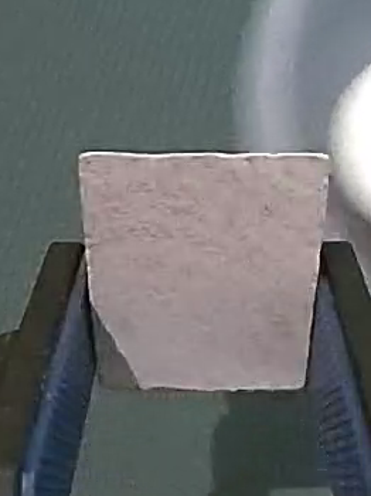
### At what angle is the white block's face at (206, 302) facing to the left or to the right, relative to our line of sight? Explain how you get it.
Normal (right, down, forward): x=0.01, y=0.43, z=-0.90
Result: 2 degrees right

